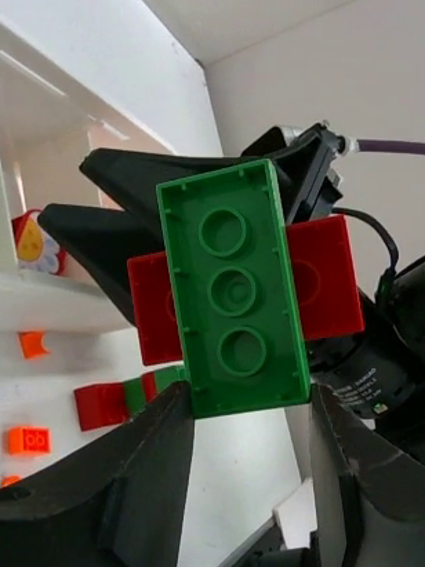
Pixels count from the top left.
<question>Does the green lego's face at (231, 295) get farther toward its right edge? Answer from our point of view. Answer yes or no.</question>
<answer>no</answer>
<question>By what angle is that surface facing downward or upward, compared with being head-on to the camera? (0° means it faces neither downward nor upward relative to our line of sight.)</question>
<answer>up by 2 degrees</answer>
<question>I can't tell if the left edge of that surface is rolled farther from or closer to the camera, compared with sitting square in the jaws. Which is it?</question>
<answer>farther</answer>
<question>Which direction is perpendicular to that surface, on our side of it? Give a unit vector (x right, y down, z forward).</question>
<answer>x=-0.27, y=-0.06, z=-0.96</answer>
